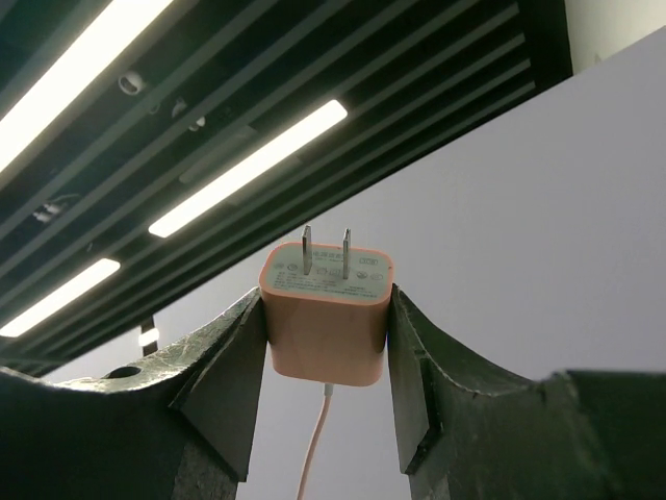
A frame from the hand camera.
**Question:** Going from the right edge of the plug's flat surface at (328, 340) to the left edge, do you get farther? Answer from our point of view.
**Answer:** Yep

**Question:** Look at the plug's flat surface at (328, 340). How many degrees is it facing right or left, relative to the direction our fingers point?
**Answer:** 7 degrees left

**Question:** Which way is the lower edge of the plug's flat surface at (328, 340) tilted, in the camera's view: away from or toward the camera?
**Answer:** Away

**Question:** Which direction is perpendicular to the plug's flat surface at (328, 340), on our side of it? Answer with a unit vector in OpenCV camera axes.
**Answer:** x=-0.14, y=0.64, z=-0.75

